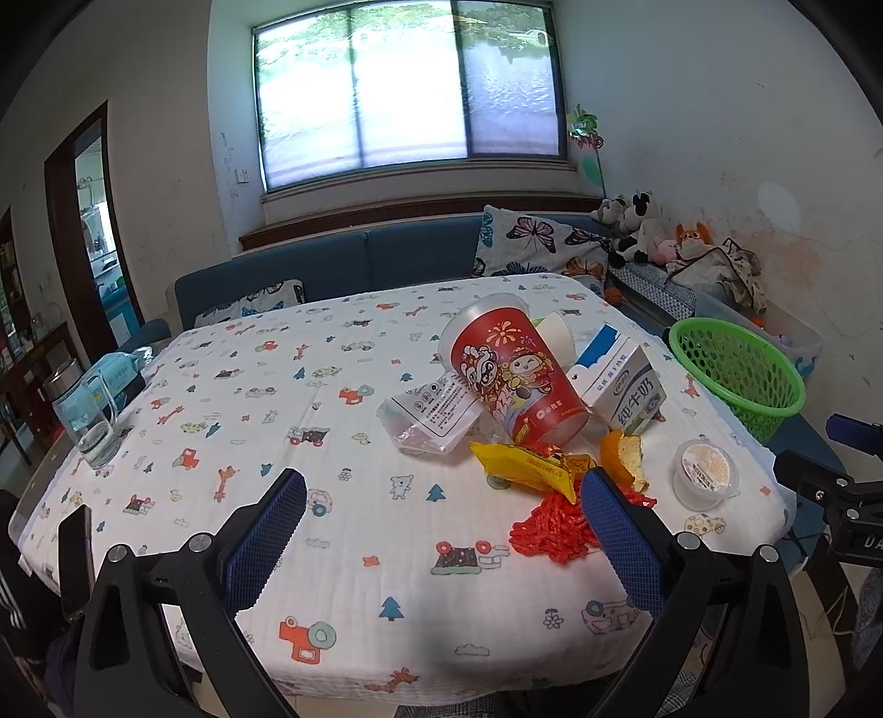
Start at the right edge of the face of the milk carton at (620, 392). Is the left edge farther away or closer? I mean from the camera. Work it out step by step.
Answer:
Normal (right, down, forward): x=0.36, y=0.42, z=-0.83
Result: Closer.
